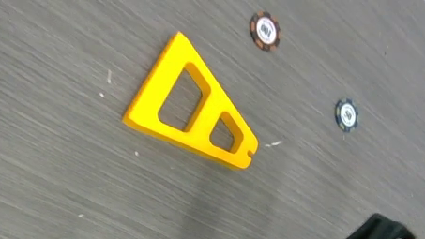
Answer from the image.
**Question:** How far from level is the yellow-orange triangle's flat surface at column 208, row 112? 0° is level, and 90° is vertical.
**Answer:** 0°

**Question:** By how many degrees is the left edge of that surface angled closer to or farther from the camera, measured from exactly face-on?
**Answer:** Closer to the camera by 35°

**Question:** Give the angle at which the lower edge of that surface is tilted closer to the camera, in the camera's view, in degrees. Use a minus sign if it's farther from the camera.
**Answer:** 16

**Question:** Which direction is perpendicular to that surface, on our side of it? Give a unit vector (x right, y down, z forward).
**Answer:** x=0.56, y=-0.22, z=-0.80

